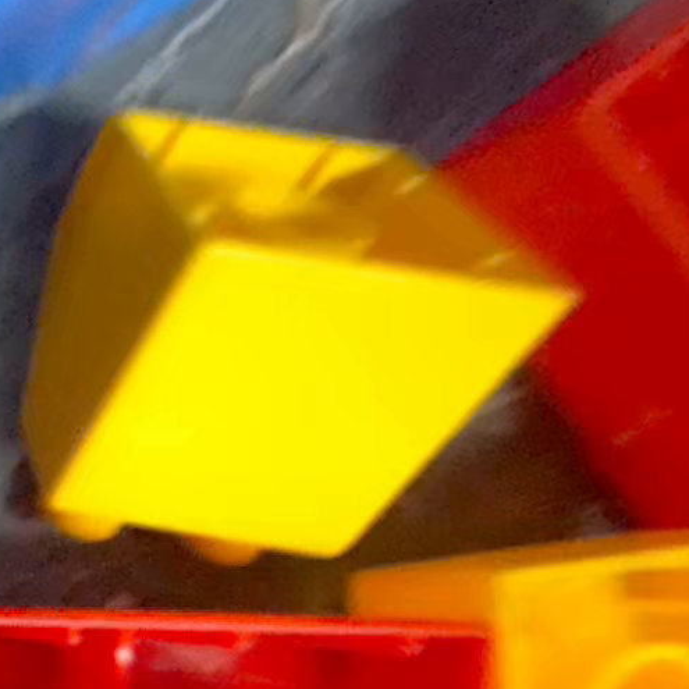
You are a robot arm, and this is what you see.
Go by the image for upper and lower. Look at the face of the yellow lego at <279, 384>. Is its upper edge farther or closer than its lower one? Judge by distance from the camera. closer
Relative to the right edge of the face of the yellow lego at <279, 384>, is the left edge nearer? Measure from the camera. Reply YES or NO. YES
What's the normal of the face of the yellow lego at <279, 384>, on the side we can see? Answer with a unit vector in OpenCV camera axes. x=0.39, y=0.53, z=-0.75
